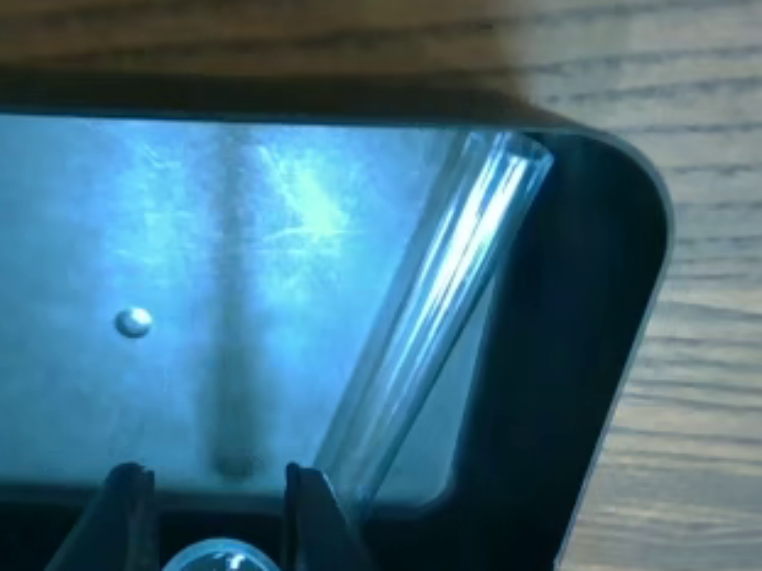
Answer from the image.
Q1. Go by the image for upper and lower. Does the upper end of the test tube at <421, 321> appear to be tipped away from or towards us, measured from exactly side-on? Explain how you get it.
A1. Ends: upper <515, 132>; lower <330, 506>
Axis, lower to upper (right, down, forward): (0.37, -0.83, -0.42)
Result: towards us

